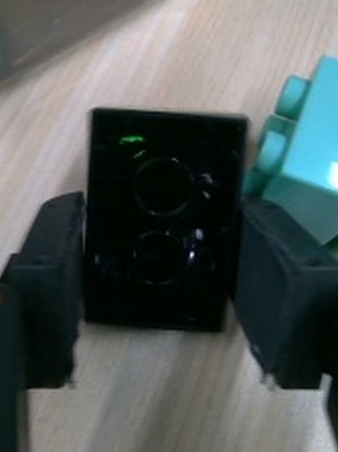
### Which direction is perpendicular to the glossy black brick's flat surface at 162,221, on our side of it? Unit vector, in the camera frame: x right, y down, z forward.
x=0.06, y=0.17, z=-0.98

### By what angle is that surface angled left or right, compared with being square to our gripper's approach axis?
3° left

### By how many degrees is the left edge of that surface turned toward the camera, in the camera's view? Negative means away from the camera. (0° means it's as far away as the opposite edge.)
3

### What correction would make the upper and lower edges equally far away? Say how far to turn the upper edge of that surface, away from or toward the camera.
turn it 9° away from the camera

